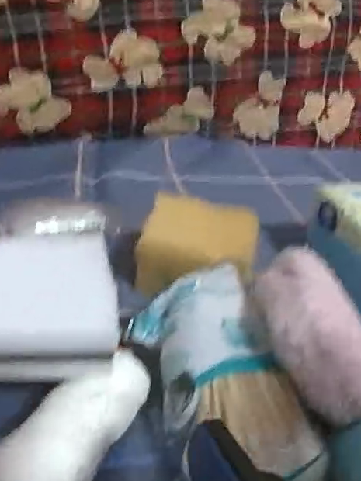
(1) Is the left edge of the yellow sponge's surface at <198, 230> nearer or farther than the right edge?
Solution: Nearer.
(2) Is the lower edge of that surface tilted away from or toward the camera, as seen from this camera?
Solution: Toward.
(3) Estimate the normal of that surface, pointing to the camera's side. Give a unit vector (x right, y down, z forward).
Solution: (0.11, -0.80, -0.60)
